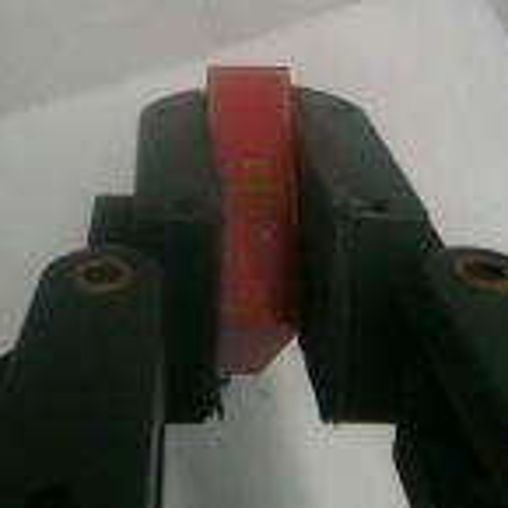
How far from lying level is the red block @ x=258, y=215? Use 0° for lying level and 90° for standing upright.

2°

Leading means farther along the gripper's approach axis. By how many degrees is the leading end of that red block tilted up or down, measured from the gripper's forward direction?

up by 44°

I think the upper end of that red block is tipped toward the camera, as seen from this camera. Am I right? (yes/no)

no

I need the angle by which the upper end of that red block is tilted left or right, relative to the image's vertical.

left by 2°

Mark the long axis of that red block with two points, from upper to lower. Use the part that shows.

x=251, y=66 and x=264, y=373

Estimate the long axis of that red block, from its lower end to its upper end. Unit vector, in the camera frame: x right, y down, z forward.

(-0.03, -0.95, 0.30)

